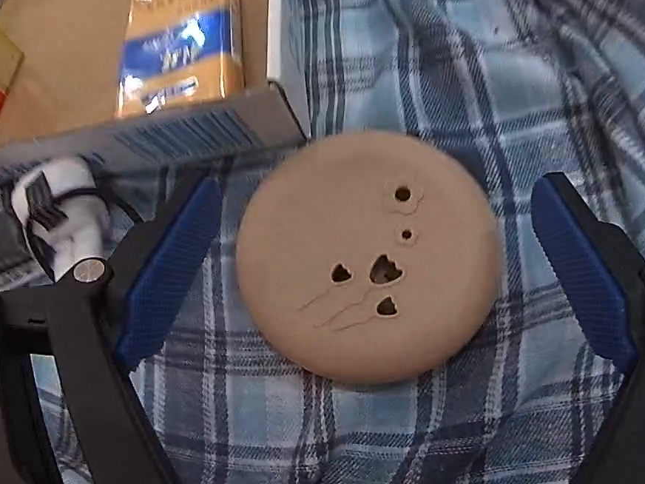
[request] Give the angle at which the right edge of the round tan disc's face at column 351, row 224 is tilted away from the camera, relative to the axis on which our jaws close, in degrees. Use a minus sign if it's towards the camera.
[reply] -3
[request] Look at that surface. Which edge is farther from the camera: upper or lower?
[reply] The upper edge
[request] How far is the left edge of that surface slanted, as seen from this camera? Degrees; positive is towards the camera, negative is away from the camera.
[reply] -6
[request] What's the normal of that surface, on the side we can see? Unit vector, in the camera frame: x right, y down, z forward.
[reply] [-0.16, -0.24, -0.96]
